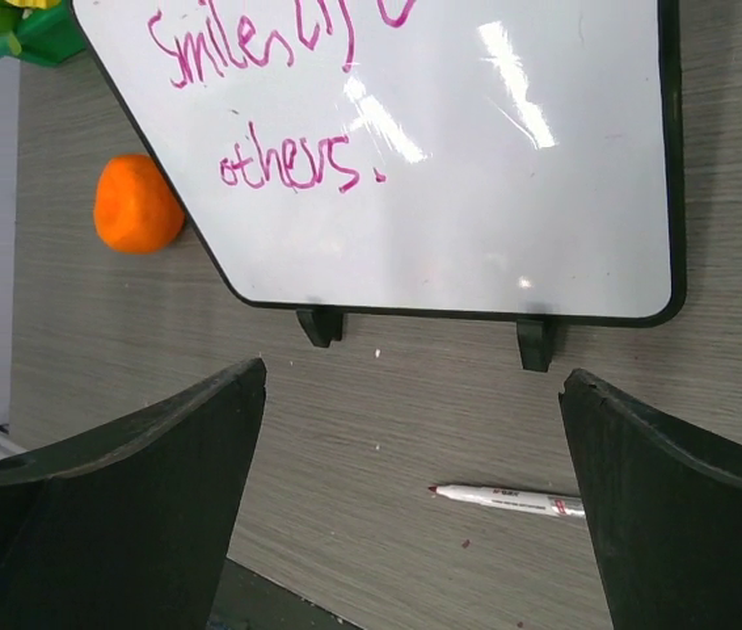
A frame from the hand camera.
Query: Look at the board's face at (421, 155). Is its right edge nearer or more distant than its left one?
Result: nearer
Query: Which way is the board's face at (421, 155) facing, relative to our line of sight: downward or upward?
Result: down
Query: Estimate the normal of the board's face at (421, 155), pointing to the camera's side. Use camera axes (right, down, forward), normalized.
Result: (-0.51, 0.60, -0.61)
